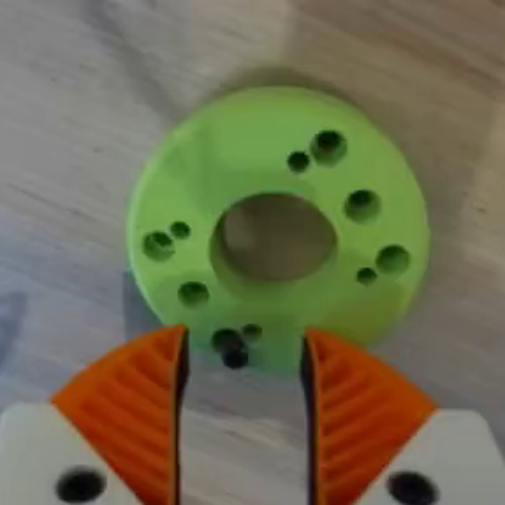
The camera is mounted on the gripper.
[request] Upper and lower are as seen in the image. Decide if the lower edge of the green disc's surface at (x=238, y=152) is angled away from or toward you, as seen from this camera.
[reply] Away
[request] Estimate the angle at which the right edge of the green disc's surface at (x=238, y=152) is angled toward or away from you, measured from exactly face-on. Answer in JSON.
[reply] {"direction": "toward", "degrees": 6}
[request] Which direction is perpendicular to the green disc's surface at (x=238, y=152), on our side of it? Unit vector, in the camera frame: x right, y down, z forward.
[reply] [-0.09, 0.41, -0.91]
